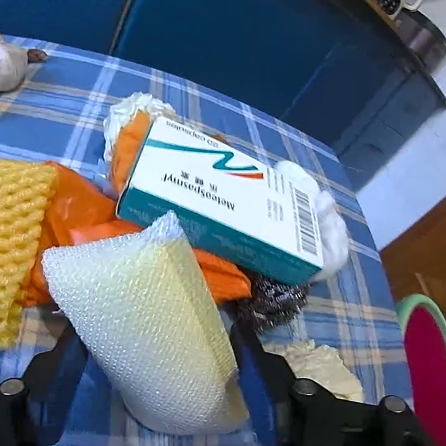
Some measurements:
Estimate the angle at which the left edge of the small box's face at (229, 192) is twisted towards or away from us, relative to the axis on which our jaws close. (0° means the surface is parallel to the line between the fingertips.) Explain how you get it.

Normal (right, down, forward): x=0.49, y=-0.52, z=-0.69
Line between the fingertips: x=0.98, y=0.01, z=0.20
Result: Towards by 19 deg.

